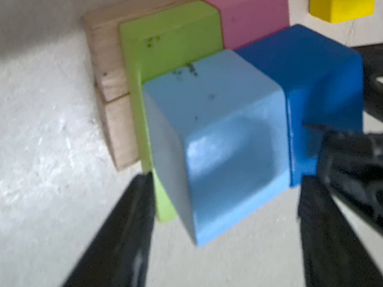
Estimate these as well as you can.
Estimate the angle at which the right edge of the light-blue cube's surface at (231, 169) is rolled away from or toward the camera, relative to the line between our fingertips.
30° away from the camera.
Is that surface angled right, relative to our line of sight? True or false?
True.
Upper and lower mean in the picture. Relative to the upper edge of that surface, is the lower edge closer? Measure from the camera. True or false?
False.
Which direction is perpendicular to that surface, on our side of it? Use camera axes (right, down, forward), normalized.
(0.43, 0.47, -0.77)
